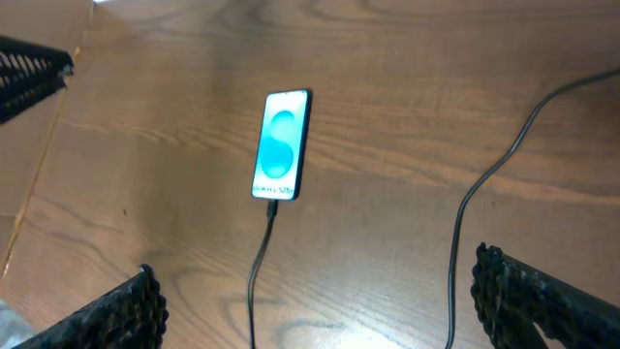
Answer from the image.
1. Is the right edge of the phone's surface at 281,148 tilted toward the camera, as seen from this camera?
yes
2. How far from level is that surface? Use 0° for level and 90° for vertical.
1°
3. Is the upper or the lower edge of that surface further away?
upper
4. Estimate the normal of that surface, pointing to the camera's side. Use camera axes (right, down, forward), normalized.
x=-0.48, y=-0.20, z=-0.85
